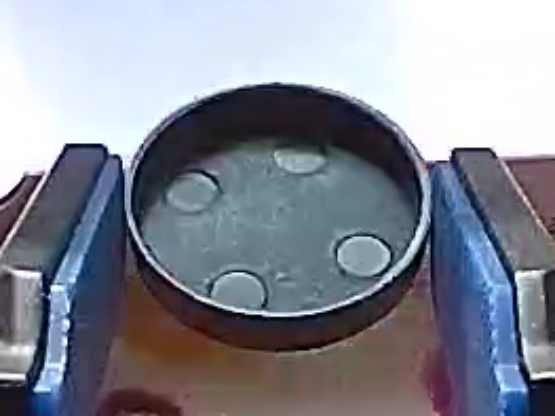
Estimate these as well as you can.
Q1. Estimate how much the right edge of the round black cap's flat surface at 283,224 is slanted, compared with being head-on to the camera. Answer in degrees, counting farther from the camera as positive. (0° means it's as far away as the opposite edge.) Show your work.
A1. Normal (right, down, forward): [0.05, -0.57, -0.82]
Result: 3

